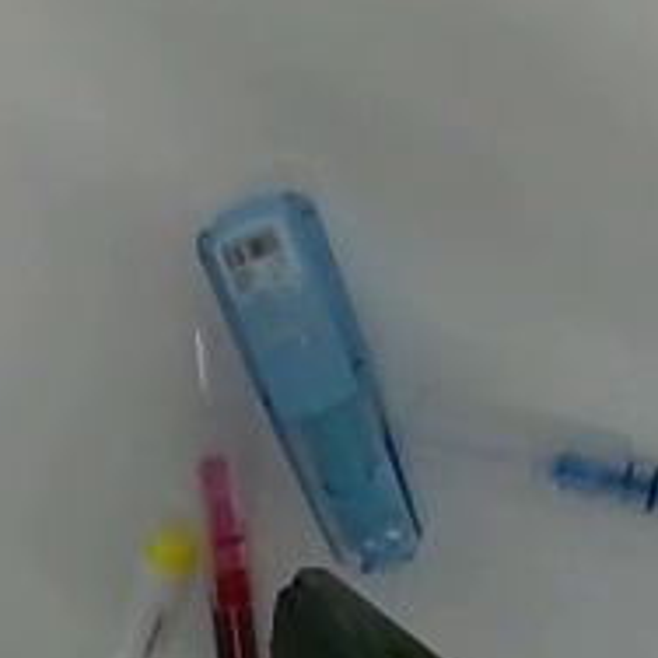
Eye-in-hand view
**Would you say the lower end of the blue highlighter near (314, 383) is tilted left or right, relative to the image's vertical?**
Right

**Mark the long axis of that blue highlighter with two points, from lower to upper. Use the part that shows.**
(380, 569) and (248, 200)

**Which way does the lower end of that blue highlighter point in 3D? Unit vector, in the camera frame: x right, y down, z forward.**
[0.34, 0.94, -0.01]

